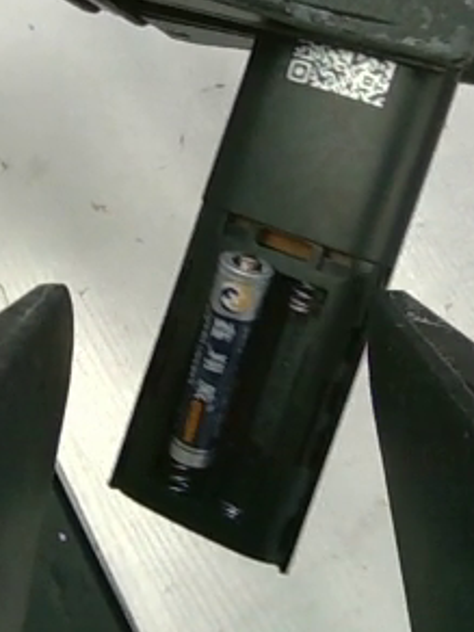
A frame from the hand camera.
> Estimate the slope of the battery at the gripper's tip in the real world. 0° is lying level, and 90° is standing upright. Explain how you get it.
Ends: lower (x=184, y=467); upper (x=250, y=254)
Axis, upper to lower (right, down, forward): x=-0.29, y=0.94, z=0.19
Up: x=-0.10, y=-0.19, z=-0.98
Result: 19 degrees
